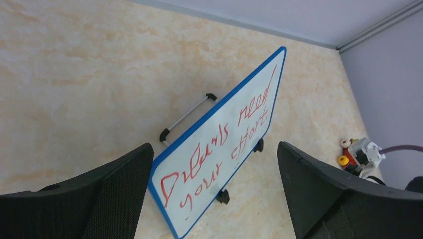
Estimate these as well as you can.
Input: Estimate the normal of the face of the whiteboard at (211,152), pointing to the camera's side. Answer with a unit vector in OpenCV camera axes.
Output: [0.79, 0.42, -0.45]
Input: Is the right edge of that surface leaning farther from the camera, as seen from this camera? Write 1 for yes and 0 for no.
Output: 1
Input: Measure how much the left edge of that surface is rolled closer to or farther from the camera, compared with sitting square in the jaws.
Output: 53° closer to the camera
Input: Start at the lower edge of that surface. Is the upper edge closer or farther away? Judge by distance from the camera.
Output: Closer
